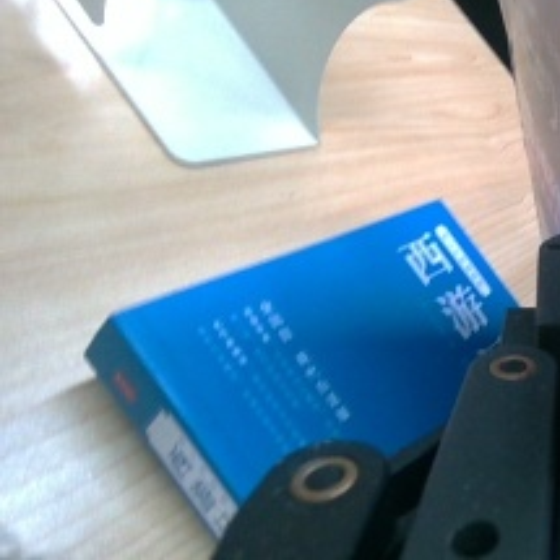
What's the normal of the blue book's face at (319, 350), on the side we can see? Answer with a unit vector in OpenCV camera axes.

[0.35, -0.49, -0.80]

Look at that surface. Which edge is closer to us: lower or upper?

The lower edge.

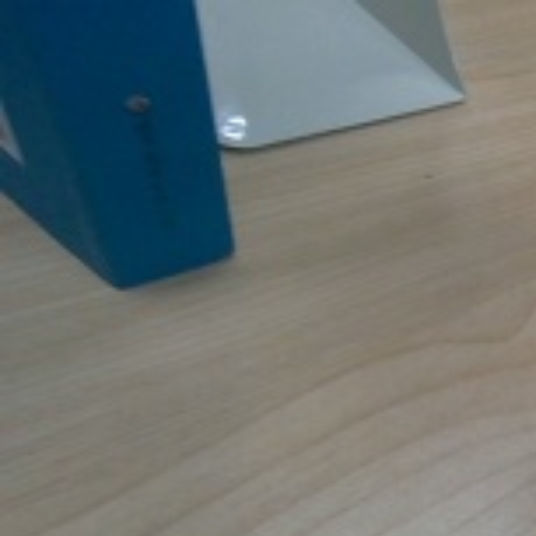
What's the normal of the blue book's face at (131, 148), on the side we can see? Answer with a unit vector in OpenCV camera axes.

[0.49, 0.60, -0.63]

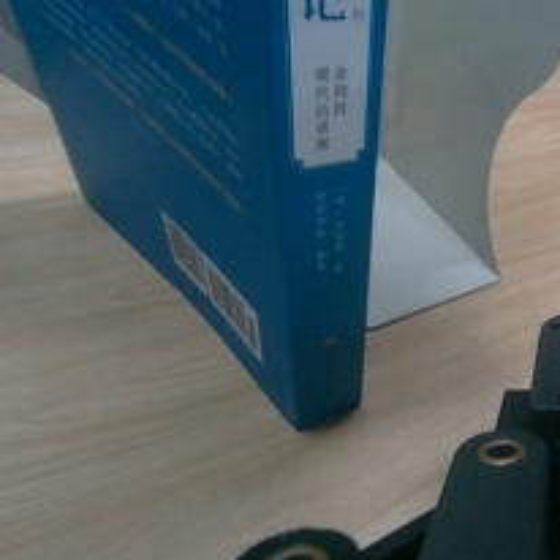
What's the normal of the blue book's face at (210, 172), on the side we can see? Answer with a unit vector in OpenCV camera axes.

[-0.85, 0.39, -0.36]

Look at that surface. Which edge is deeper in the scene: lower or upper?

The lower edge.

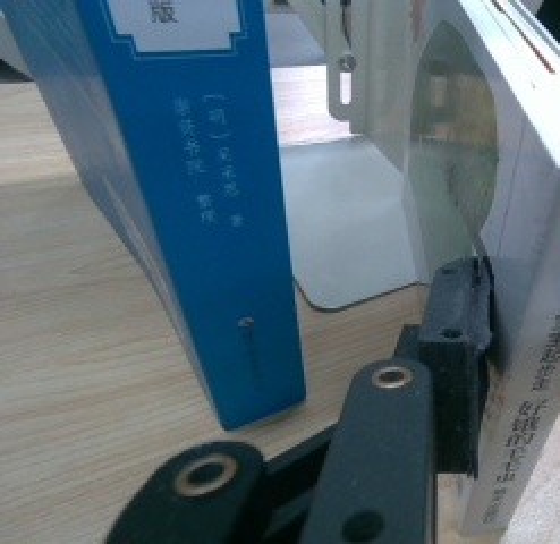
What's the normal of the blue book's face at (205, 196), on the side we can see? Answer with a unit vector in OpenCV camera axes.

[0.30, 0.62, -0.72]

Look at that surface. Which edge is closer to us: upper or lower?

The upper edge.

